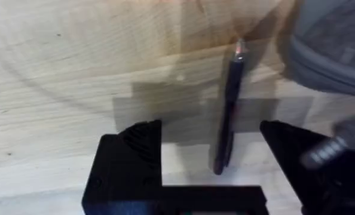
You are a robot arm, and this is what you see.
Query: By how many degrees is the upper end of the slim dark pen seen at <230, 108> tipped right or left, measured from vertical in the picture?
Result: 8 degrees right
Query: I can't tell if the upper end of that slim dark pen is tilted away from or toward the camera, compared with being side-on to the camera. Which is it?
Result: toward
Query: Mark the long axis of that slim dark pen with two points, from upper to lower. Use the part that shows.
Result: <240, 39> and <220, 175>
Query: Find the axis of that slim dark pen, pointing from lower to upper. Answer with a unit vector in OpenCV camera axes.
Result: x=-0.01, y=-0.84, z=-0.53
